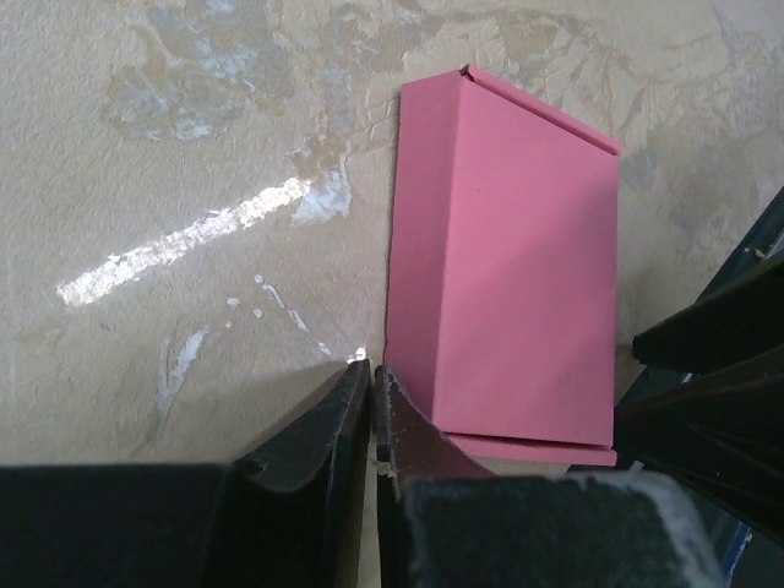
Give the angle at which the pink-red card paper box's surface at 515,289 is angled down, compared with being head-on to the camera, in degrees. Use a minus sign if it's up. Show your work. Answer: Normal (right, down, forward): (0.46, -0.12, -0.88)
Result: -10
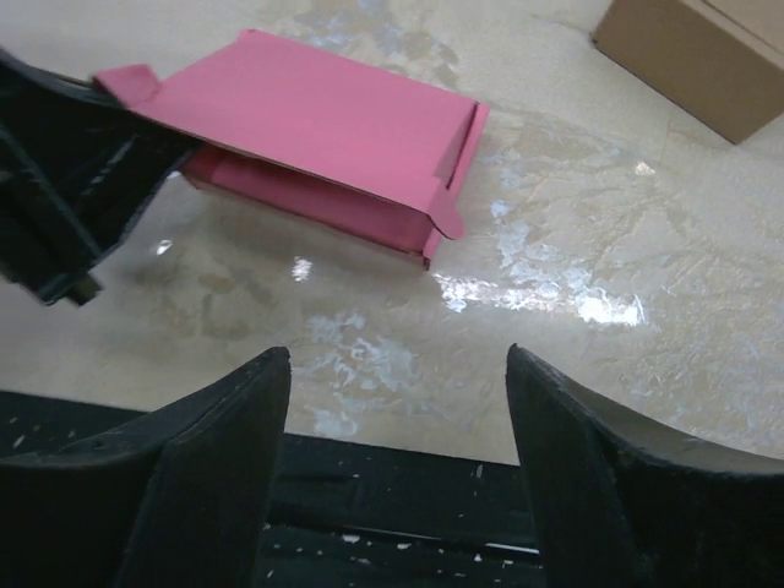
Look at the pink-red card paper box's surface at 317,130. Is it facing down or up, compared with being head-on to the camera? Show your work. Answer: Normal (right, down, forward): (0.18, -0.69, -0.70)
Result: up
